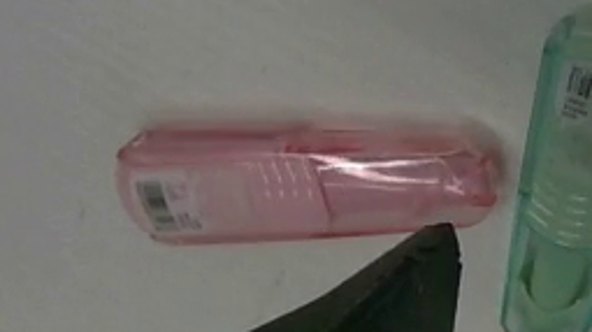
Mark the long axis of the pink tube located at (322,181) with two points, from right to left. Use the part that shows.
(505,178) and (114,185)

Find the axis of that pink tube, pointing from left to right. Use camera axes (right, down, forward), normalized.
x=0.89, y=-0.01, z=-0.46

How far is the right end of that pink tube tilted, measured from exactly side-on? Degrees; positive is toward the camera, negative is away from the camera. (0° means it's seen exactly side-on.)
27

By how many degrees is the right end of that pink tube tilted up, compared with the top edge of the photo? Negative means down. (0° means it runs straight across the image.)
1

